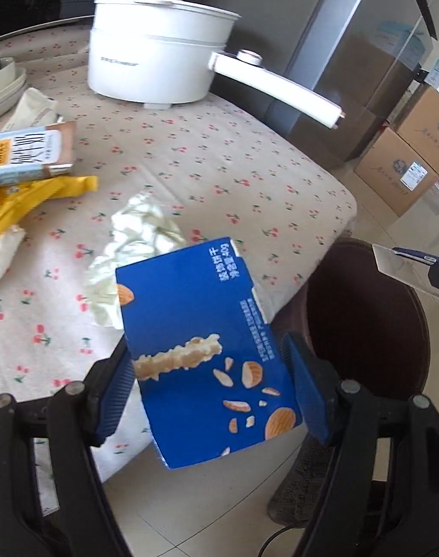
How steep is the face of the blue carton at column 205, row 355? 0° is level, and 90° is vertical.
14°
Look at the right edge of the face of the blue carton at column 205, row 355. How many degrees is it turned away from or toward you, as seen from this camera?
Away by 2°
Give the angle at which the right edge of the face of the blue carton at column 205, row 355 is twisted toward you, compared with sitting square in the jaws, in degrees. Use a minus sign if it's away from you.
-2
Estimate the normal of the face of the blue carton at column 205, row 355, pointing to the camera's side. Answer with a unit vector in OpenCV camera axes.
x=0.08, y=-0.37, z=-0.93
